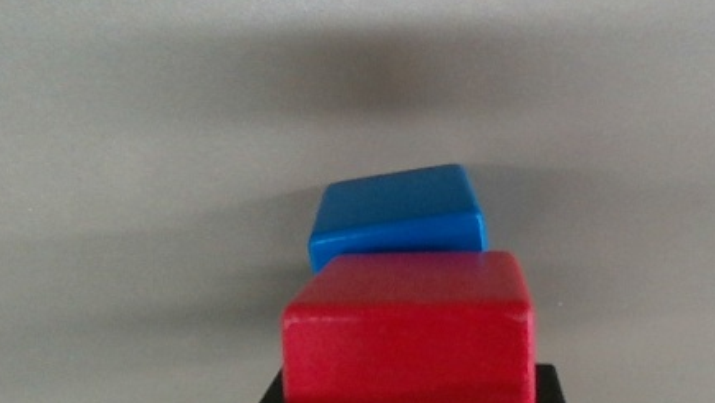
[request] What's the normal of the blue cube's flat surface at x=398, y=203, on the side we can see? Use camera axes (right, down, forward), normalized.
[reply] (-0.17, -0.92, -0.34)
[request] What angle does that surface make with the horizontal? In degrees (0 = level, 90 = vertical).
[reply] 88°
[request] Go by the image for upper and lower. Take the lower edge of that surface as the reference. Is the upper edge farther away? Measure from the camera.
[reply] yes
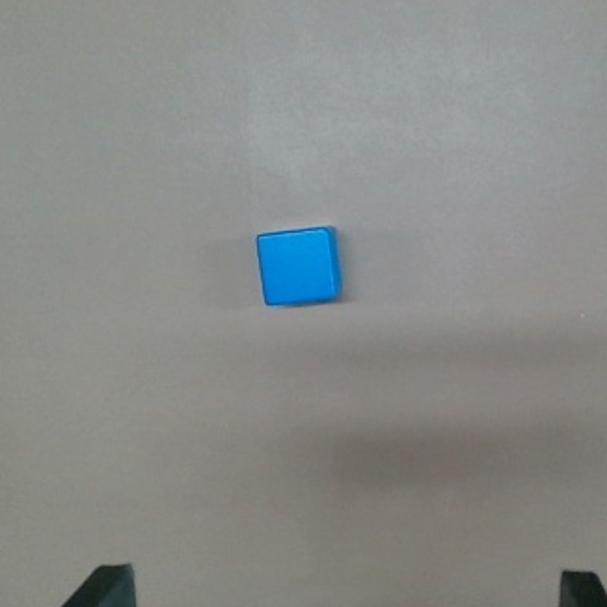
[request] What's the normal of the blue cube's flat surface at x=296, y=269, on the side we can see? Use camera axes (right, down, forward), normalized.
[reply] (-0.16, 0.15, -0.98)
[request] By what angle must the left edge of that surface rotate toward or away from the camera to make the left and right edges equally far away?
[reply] turn it 10° toward the camera
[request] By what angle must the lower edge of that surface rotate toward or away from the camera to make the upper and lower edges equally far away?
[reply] turn it 6° toward the camera
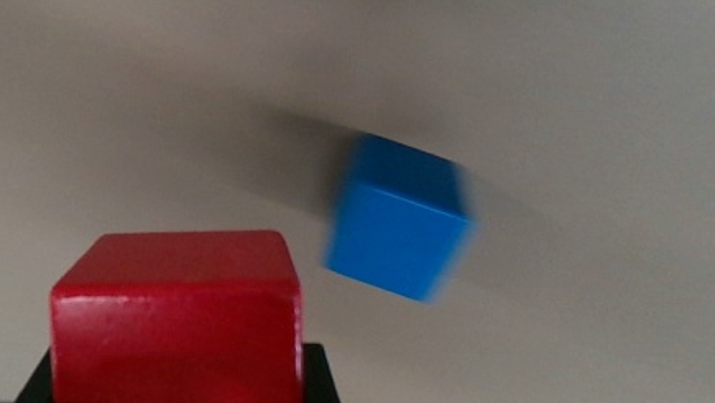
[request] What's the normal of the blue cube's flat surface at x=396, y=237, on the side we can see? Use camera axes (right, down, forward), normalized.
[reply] (-0.04, 0.52, -0.85)
